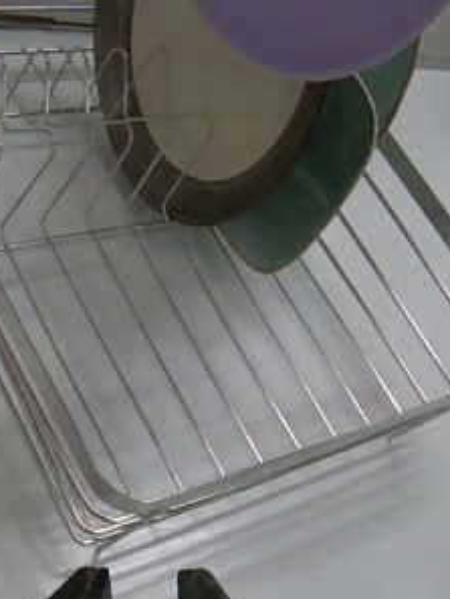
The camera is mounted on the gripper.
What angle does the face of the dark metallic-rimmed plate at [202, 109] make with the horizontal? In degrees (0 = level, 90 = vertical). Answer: 86 degrees
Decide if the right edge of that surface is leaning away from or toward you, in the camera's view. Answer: toward
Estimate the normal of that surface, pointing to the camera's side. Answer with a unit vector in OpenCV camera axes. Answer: (-0.71, 0.21, -0.67)
